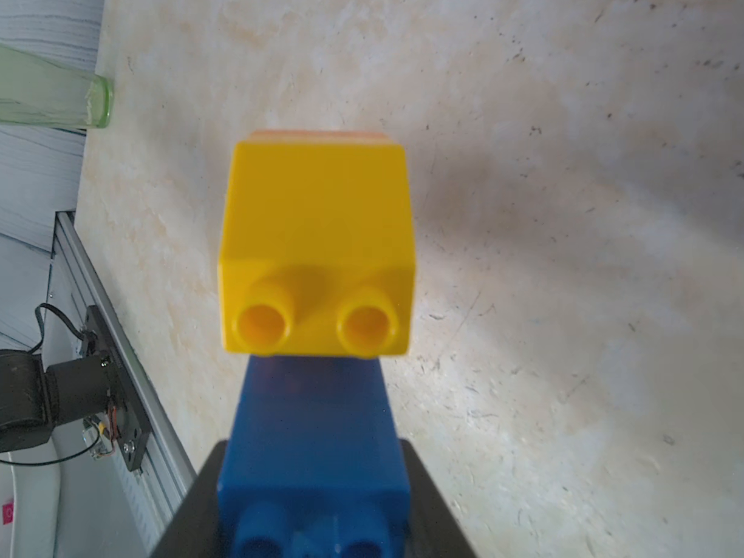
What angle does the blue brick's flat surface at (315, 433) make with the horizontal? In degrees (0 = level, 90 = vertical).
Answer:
79°
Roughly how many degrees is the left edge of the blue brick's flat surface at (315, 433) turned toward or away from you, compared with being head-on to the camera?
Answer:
2° toward me
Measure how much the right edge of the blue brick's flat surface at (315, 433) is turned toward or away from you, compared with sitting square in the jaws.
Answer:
1° away from me
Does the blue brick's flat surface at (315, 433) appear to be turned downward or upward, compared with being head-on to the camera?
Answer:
Upward
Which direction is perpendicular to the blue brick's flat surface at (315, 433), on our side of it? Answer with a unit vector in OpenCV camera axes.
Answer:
x=0.08, y=-0.89, z=-0.45
